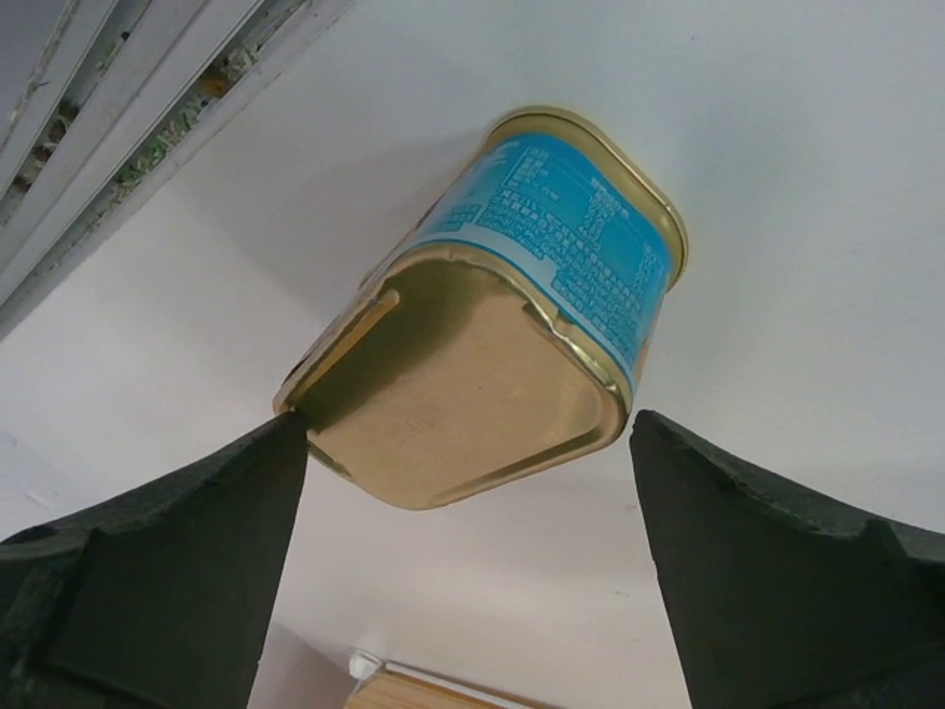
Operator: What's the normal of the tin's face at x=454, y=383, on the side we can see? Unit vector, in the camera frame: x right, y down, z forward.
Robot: (-0.34, 0.64, -0.69)
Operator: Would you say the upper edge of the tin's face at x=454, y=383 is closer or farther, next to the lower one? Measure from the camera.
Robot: Closer.
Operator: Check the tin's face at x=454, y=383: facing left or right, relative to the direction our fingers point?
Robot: Left.
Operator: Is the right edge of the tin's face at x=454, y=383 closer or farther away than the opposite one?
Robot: Closer.
